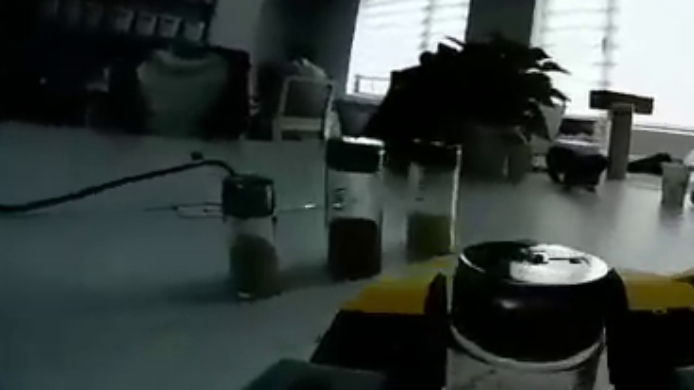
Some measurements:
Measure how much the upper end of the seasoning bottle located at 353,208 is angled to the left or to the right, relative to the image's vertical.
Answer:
Right by 1 degree
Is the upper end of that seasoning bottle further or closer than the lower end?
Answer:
Closer
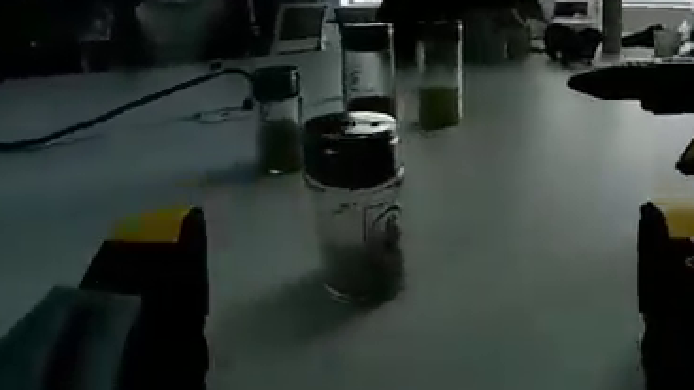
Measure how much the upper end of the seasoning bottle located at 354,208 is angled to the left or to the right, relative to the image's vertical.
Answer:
Left by 5 degrees
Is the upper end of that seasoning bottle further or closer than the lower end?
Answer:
Closer
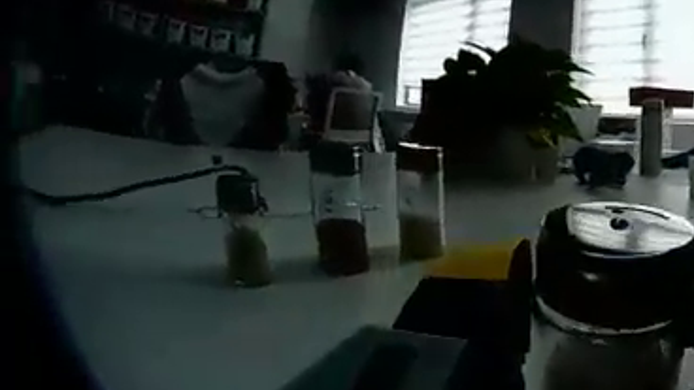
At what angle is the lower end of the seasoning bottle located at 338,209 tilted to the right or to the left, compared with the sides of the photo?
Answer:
Right by 5 degrees
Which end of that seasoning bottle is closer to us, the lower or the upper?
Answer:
Upper
